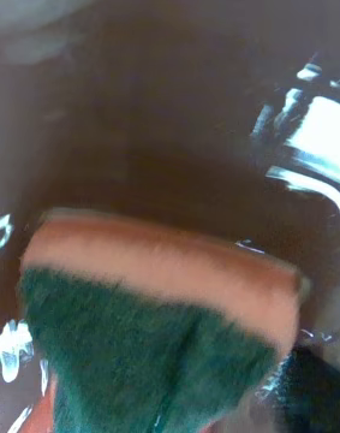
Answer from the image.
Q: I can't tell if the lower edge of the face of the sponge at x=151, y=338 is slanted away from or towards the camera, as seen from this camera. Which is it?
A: Away from the camera.
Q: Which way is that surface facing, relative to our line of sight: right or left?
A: Left.
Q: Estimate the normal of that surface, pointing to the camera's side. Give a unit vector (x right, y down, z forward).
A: [-0.09, 0.22, -0.97]
